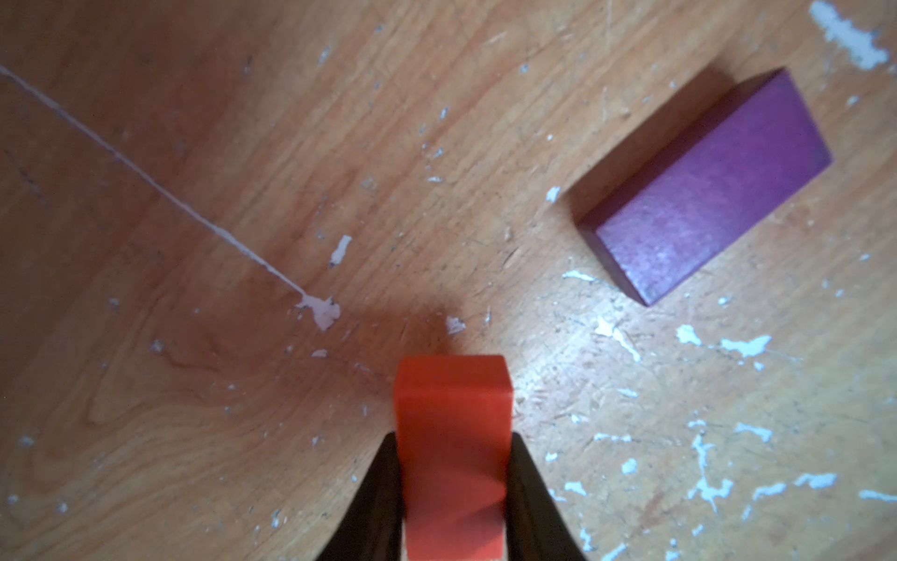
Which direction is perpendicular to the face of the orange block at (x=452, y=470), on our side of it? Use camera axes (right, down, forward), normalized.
x=-0.01, y=0.29, z=-0.96
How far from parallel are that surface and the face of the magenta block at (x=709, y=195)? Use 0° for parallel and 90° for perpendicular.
3°
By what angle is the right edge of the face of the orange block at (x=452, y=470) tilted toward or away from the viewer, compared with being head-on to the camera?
0°
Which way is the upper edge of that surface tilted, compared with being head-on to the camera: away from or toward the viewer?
toward
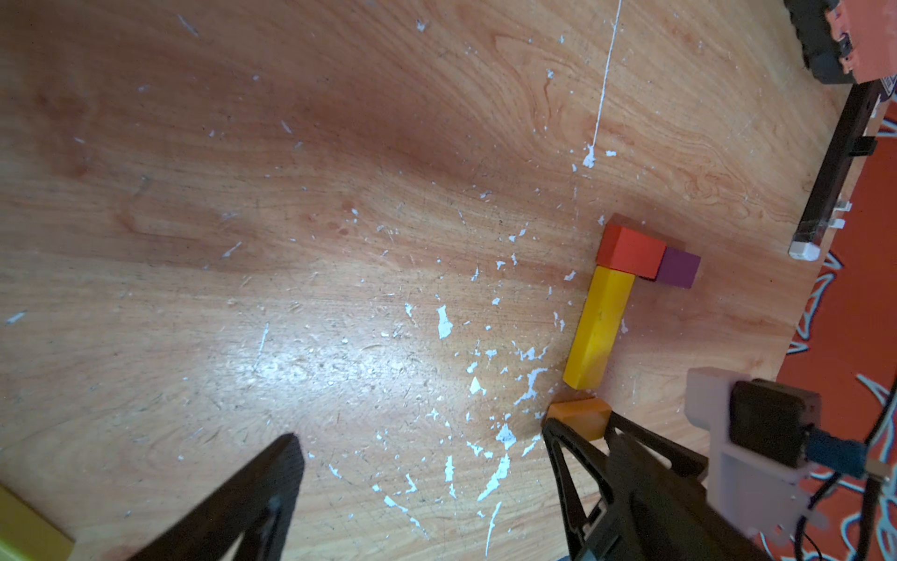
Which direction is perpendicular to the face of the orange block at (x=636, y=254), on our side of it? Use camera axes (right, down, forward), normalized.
x=0.42, y=0.27, z=-0.87
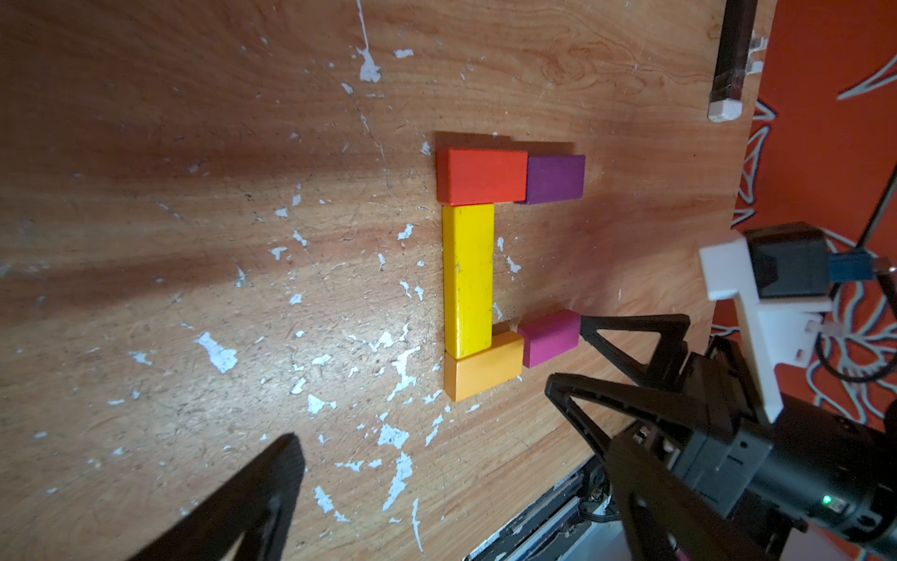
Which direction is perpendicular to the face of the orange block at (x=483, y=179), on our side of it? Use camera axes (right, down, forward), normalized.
x=0.53, y=0.23, z=-0.82
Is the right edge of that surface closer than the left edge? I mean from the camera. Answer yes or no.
no
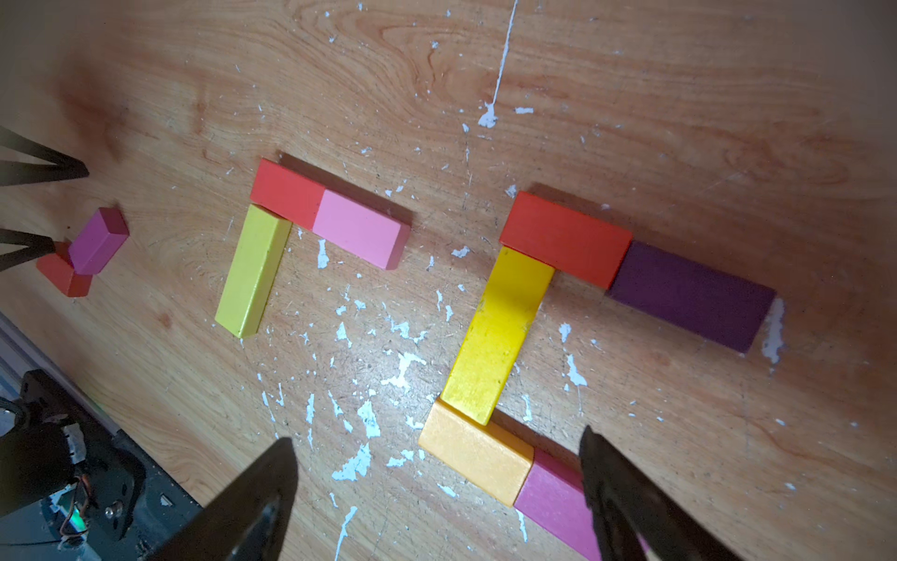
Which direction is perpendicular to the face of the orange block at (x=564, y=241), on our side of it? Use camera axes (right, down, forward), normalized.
x=-0.29, y=0.02, z=-0.96
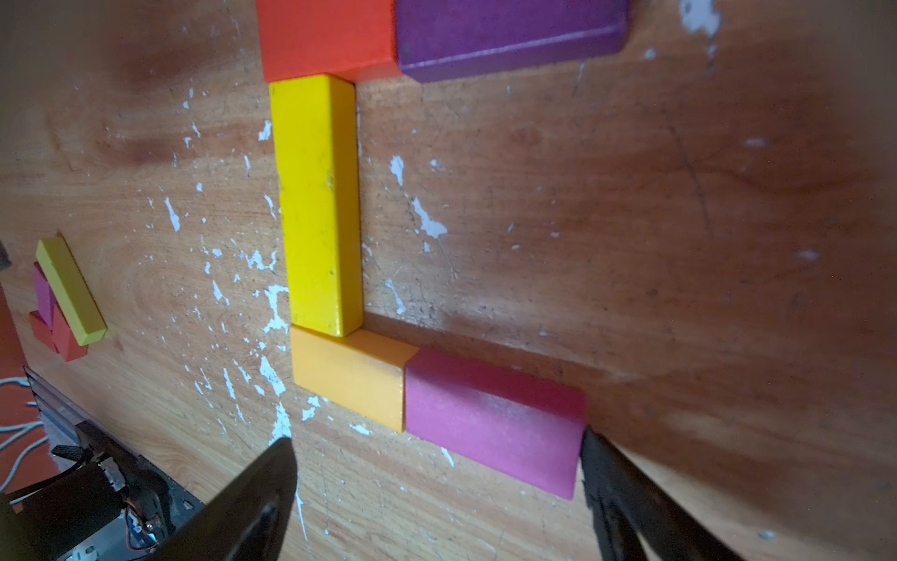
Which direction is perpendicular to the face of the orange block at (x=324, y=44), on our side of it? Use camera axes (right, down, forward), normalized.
x=-0.42, y=0.25, z=-0.88
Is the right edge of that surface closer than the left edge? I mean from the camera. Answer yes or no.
yes
